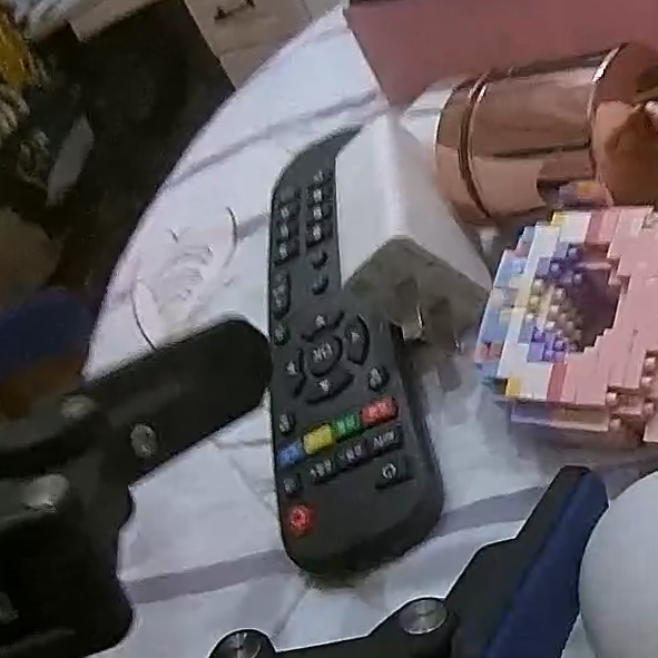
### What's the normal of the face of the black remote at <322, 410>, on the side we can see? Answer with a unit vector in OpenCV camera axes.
x=-0.52, y=-0.54, z=-0.66

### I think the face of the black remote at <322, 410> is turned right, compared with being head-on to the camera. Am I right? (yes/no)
No

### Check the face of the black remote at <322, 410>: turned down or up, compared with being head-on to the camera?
Up

